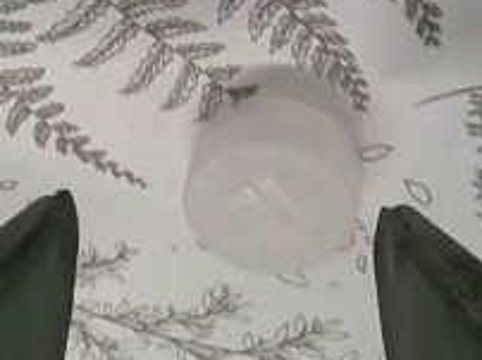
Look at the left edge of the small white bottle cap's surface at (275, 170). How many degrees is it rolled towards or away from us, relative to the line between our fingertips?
away by 4 degrees
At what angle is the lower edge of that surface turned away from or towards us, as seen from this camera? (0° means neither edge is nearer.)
away by 27 degrees
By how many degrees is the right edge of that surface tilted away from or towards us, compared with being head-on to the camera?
towards by 2 degrees
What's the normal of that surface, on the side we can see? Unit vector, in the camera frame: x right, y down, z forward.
x=-0.07, y=0.46, z=-0.88
